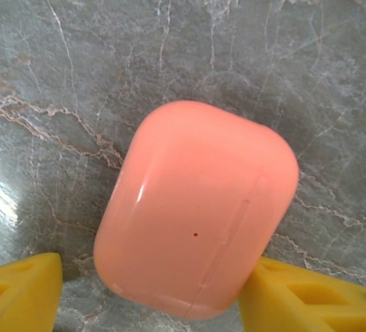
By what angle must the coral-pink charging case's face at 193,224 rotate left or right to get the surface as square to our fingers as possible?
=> Turn it 1 deg right
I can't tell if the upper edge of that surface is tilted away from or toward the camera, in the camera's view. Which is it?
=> Toward the camera
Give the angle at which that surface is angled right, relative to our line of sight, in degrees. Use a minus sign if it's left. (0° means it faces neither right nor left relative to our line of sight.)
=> 9
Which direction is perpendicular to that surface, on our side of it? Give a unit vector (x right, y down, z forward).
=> [0.11, 0.27, -0.96]
